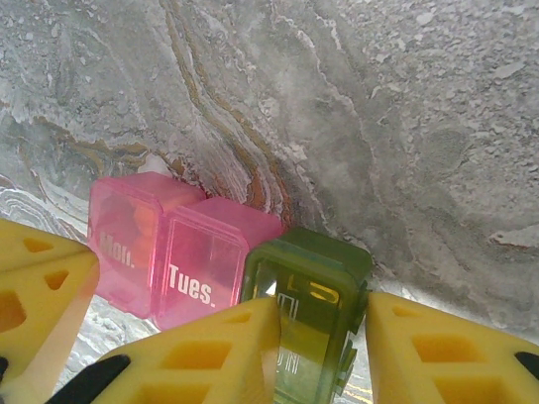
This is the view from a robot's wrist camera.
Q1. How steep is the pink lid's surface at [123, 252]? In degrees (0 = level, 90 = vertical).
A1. 2 degrees

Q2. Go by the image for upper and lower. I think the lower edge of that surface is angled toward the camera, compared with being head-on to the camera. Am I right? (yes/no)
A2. No

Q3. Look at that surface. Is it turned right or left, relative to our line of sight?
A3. Left

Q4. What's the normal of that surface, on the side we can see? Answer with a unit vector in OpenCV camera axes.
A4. x=-0.50, y=0.19, z=-0.85

